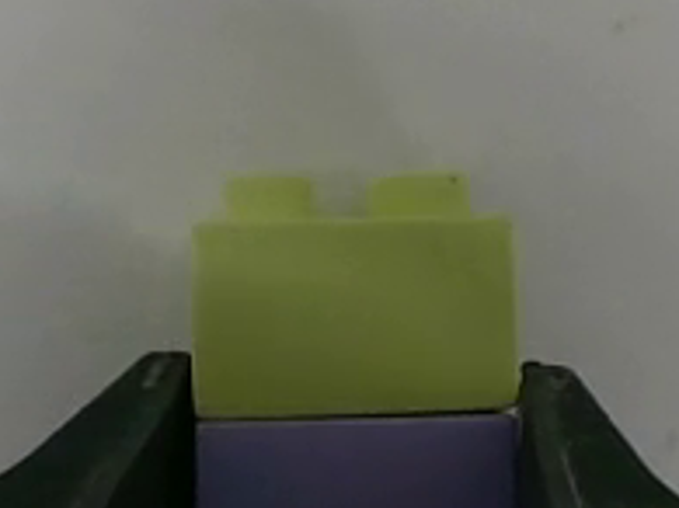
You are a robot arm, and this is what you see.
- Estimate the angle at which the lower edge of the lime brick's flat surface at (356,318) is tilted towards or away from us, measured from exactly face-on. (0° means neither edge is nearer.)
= away by 3°
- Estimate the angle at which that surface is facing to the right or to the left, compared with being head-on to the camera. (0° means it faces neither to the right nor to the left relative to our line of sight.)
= right by 5°
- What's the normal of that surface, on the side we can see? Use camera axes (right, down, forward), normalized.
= (0.07, 0.00, -1.00)
